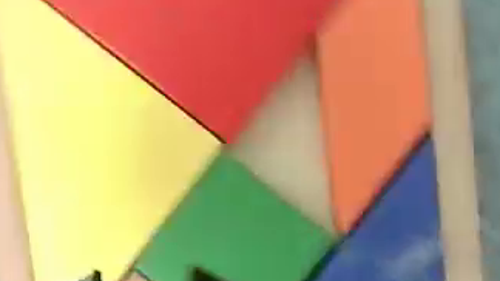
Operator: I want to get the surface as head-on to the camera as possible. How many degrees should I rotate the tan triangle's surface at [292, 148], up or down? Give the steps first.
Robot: Normal (right, down, forward): [0.13, 0.04, -0.99]
Result: turn it up by 3°
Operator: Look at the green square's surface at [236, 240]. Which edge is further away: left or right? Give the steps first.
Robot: Normal (right, down, forward): [0.18, 0.01, -0.98]
Result: the right edge
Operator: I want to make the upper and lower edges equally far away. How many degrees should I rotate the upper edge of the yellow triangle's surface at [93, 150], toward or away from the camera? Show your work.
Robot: Normal (right, down, forward): [0.15, 0.00, -0.99]
Result: turn it away from the camera by 1°
